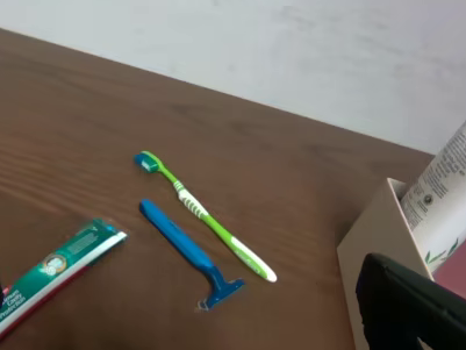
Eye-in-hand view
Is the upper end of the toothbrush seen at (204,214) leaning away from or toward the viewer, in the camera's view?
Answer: Away
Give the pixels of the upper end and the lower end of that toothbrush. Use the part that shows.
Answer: (141,150) and (272,283)
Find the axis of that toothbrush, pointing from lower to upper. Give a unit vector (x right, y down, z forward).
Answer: (-0.68, -0.59, 0.43)
